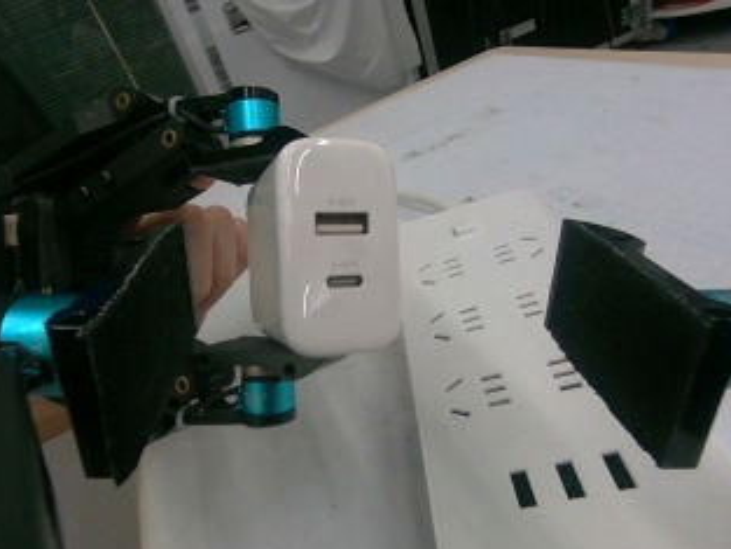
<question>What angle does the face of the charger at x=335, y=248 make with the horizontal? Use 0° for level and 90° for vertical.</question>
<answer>64 deg</answer>
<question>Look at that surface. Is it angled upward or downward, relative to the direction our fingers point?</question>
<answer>upward</answer>
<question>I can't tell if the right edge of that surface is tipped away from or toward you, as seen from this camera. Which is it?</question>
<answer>away from me</answer>
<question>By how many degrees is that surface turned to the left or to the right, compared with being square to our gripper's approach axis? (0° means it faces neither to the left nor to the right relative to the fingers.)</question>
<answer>to the right by 15 deg</answer>
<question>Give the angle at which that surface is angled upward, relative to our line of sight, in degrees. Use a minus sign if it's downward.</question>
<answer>4</answer>
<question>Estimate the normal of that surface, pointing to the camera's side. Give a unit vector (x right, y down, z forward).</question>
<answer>[0.31, -0.01, -0.95]</answer>
